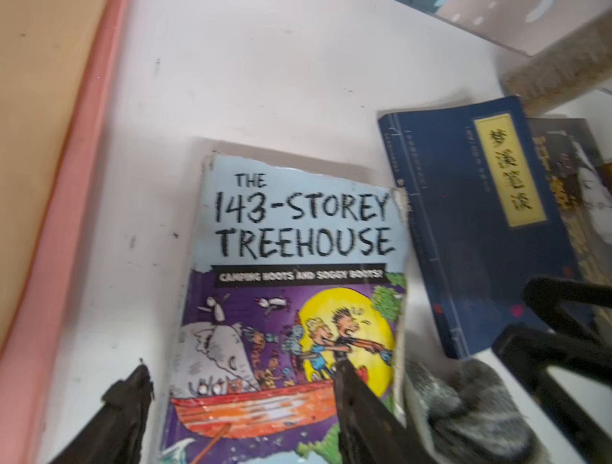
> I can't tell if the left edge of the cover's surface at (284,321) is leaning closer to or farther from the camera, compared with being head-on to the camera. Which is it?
closer to the camera
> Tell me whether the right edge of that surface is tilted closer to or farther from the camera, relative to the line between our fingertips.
farther from the camera
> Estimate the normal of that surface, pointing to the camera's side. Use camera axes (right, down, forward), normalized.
[0.42, -0.19, -0.89]
